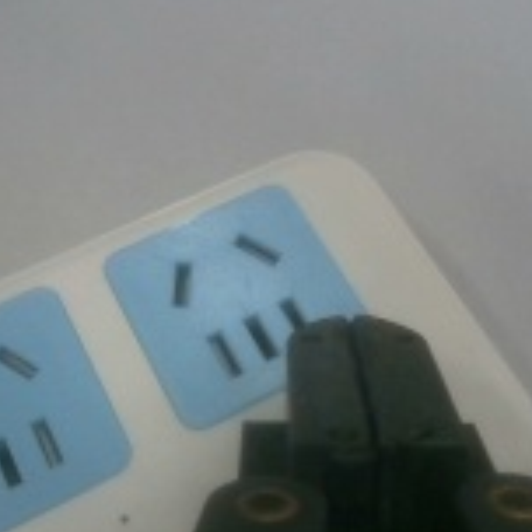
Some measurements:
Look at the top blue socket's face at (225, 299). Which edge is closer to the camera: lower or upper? the lower edge
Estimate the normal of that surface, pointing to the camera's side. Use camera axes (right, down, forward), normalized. [0.01, -0.48, -0.88]
